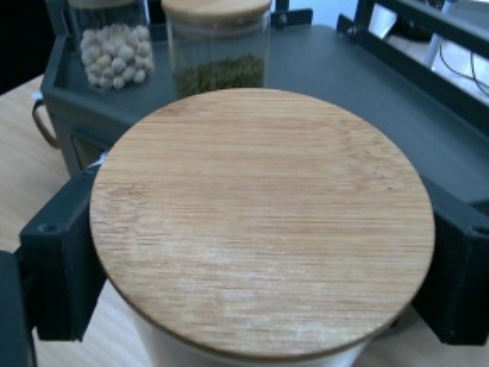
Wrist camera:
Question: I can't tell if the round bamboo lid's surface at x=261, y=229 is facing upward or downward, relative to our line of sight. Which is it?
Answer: up

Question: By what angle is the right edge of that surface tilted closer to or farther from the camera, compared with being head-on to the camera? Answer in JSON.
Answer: {"direction": "farther", "degrees": 7}

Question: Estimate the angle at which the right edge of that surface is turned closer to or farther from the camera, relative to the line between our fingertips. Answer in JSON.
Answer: {"direction": "closer", "degrees": 1}

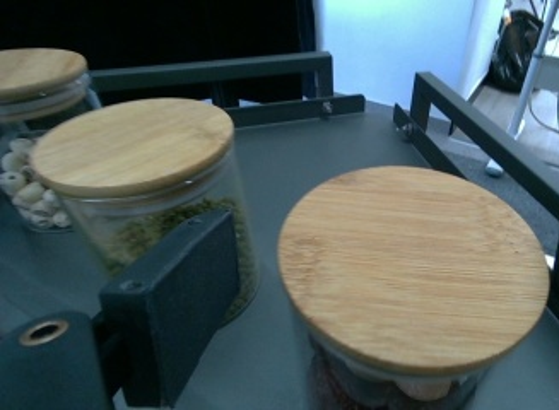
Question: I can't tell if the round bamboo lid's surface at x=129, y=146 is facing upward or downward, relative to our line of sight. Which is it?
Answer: up

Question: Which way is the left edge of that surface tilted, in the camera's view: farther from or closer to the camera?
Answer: farther

